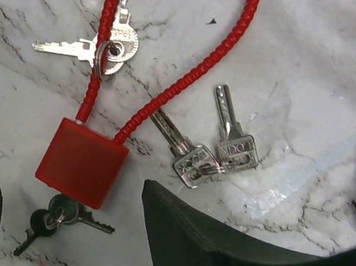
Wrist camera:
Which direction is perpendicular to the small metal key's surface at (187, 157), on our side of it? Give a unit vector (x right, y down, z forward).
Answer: [0.12, 0.09, -0.99]
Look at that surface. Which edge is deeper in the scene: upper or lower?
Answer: the lower edge
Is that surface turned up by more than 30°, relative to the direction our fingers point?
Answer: yes
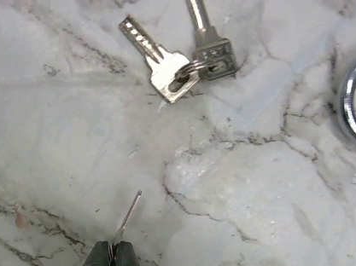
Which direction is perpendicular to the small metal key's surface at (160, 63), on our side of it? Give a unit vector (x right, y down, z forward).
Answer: [0.15, -0.06, -0.99]
